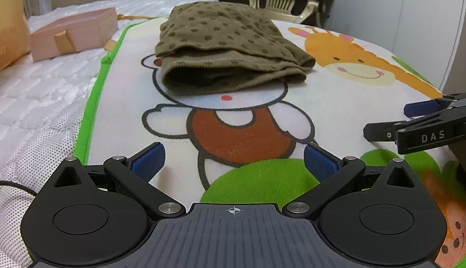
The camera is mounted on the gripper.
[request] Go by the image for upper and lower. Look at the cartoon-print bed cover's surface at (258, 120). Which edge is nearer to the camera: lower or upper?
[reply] lower
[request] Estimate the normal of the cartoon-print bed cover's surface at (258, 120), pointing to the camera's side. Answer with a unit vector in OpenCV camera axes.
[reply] (0.07, -0.73, -0.68)
